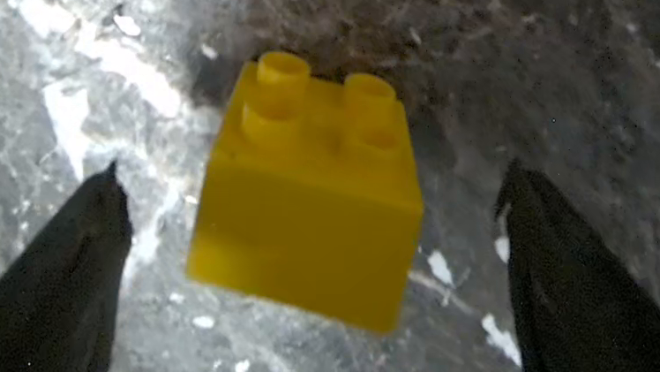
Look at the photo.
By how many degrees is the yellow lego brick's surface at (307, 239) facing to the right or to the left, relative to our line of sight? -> 4° to the left
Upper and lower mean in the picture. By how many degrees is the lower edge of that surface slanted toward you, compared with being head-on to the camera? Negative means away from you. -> -35
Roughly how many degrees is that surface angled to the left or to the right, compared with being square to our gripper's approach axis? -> 3° to the left
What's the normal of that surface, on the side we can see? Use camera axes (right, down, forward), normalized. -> x=-0.02, y=0.53, z=-0.85
